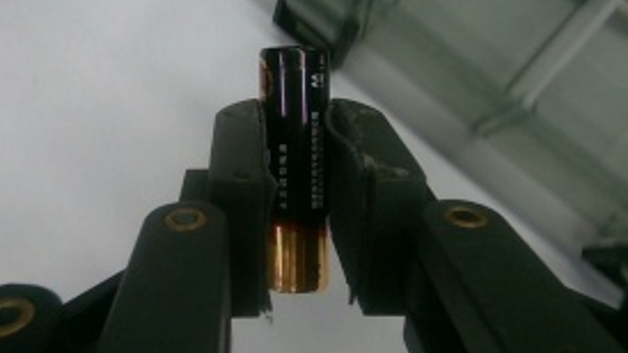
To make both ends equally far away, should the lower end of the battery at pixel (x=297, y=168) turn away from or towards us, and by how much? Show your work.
Ends: lower (x=304, y=292); upper (x=290, y=47)
Axis, upper to lower (right, down, forward): (0.05, 0.99, 0.12)
Result: Turn it towards us by 6°.
